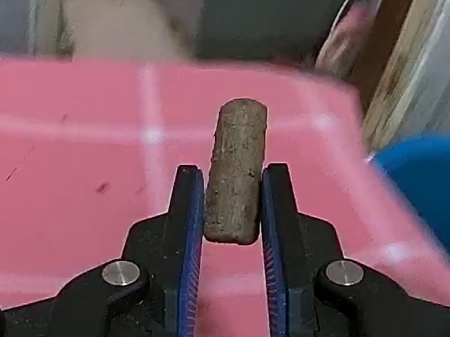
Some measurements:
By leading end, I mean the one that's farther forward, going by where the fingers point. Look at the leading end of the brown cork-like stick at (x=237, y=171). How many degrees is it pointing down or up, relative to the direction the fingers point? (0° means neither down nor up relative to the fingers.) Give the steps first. Ends: upper (x=245, y=98); lower (x=228, y=244)
Axis, lower to upper (right, down, forward): x=0.11, y=-0.75, z=0.65
Fingers: x=-0.01, y=-0.48, z=0.88
Result: up by 20 deg
